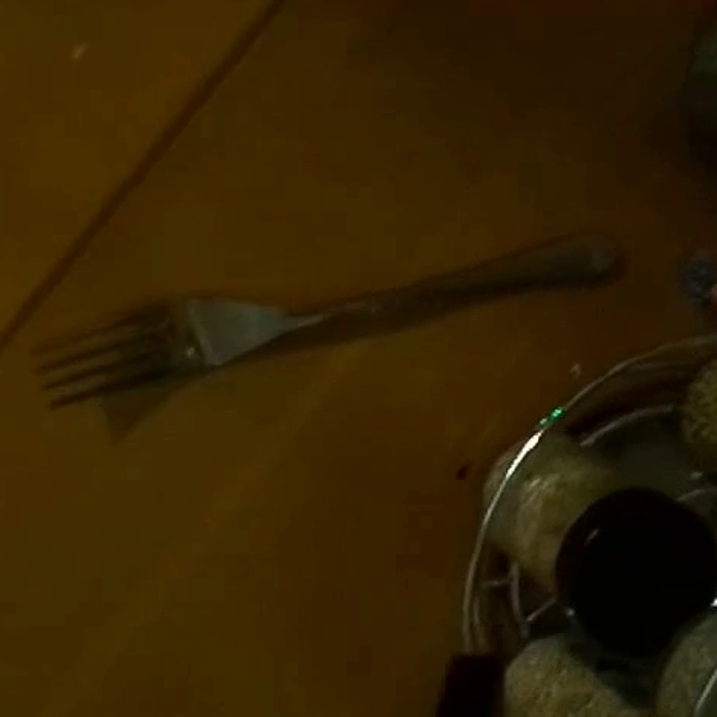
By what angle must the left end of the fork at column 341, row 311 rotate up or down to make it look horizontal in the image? Turn it 11° up
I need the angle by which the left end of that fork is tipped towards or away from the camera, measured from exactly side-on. 13° towards the camera
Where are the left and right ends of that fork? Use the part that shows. column 37, row 372 and column 619, row 255
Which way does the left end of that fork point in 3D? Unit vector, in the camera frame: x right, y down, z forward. [-0.95, 0.22, -0.22]
